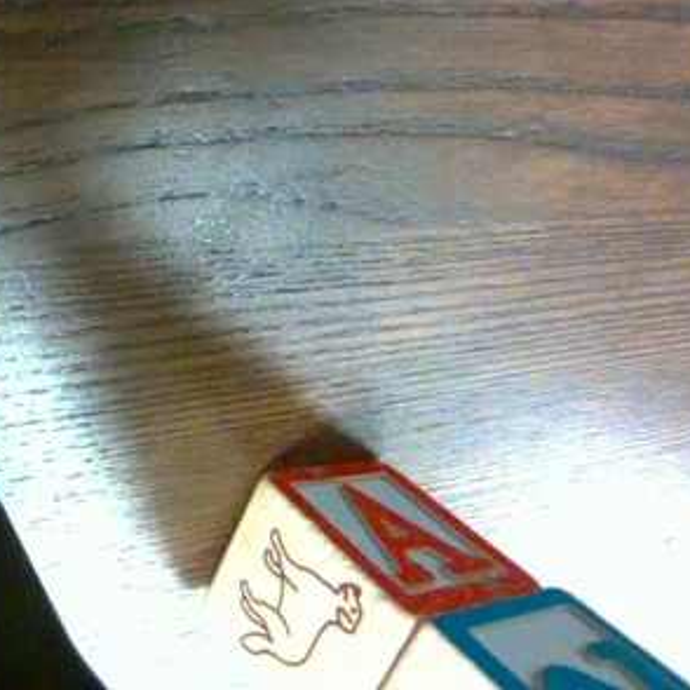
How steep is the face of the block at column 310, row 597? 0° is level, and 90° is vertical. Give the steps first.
Normal (right, down, forward): [-0.70, 0.01, -0.72]
Up: [0.64, 0.55, -0.53]
Result: 87 degrees

